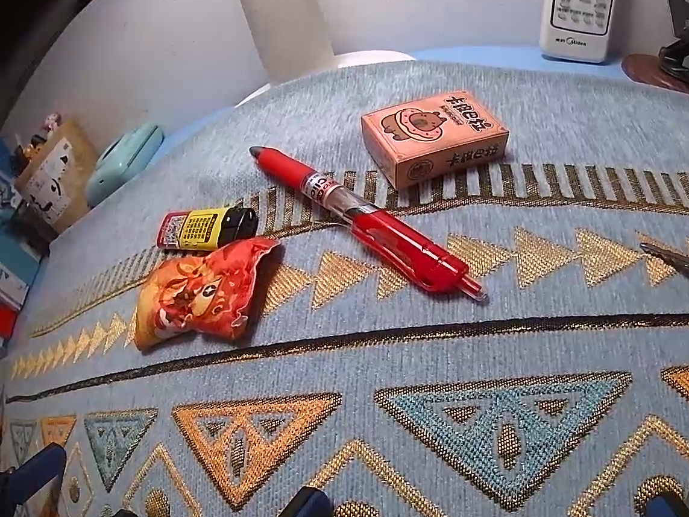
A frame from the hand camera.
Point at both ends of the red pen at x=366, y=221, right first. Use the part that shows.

x=480, y=304 and x=251, y=146

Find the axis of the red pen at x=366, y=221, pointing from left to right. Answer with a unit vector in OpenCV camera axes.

(0.62, 0.50, -0.61)

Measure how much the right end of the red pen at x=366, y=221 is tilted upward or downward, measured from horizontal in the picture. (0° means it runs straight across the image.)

Down by 35 degrees

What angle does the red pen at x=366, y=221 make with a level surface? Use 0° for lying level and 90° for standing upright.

4 degrees

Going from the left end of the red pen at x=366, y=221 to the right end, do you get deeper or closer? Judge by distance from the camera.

Closer

